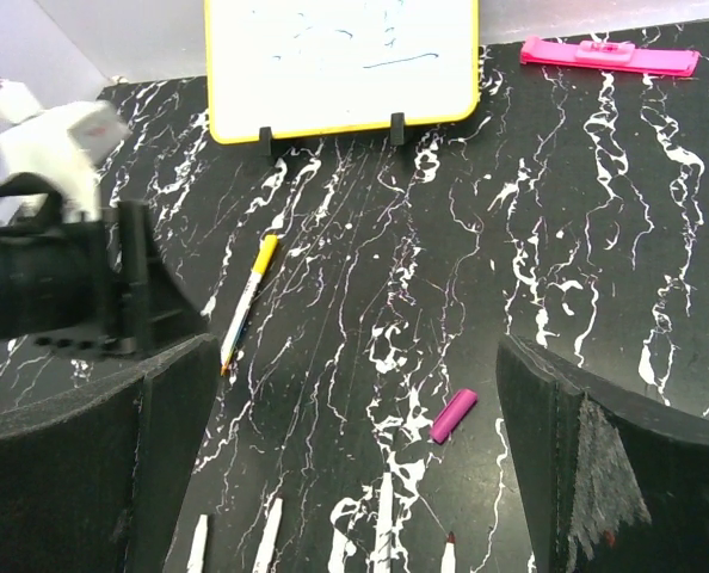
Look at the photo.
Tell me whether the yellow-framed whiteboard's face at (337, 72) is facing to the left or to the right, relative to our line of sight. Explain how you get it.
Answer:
Normal (right, down, forward): x=-0.36, y=0.02, z=-0.93
Result: left
